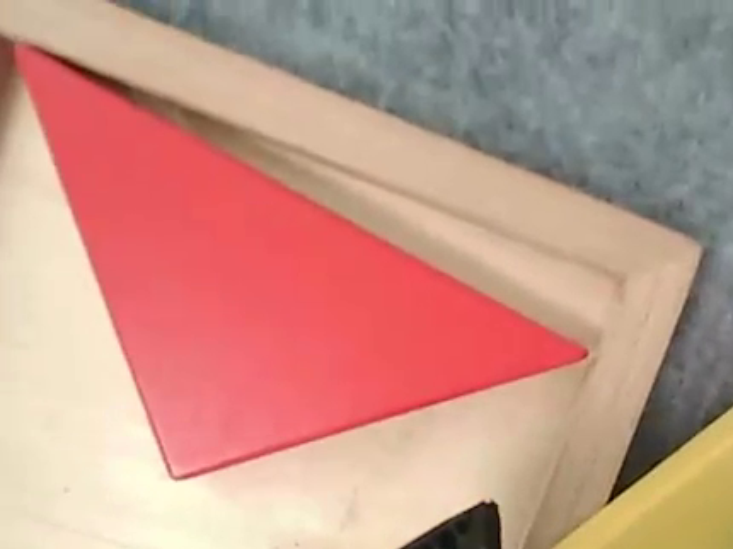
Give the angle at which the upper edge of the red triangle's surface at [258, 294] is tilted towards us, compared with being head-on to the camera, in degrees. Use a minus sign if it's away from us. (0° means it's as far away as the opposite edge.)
-1
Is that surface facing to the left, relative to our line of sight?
yes
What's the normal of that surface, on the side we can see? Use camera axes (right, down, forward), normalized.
[-0.22, -0.05, -0.97]
